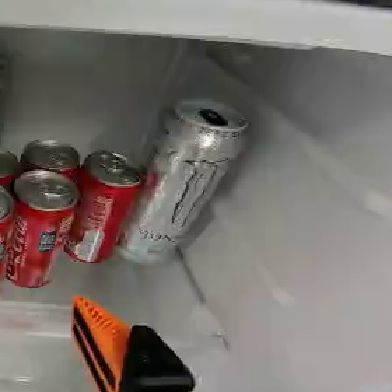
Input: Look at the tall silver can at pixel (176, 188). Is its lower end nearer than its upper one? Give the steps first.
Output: Ends: lower (139, 263); upper (217, 102)
Axis, upper to lower (right, down, forward): (-0.36, 0.82, 0.45)
Result: No.
